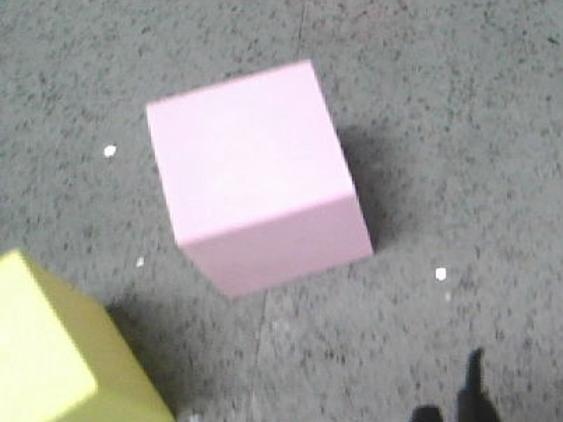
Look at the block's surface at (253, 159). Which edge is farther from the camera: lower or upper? the upper edge
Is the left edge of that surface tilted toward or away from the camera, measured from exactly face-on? away from the camera
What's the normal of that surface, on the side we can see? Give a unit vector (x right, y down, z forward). [-0.20, -0.44, -0.87]
